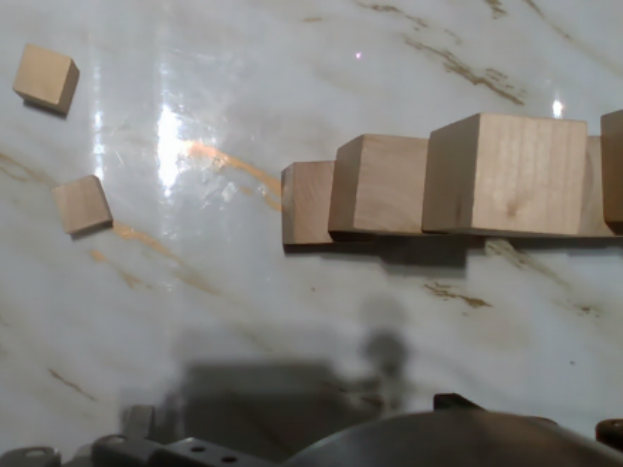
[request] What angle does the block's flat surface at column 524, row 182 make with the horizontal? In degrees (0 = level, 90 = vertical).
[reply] 1 degree
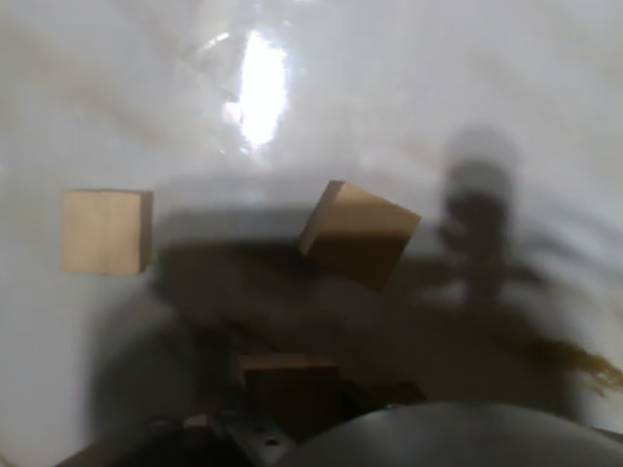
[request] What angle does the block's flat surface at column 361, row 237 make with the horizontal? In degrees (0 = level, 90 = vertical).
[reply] 2 degrees
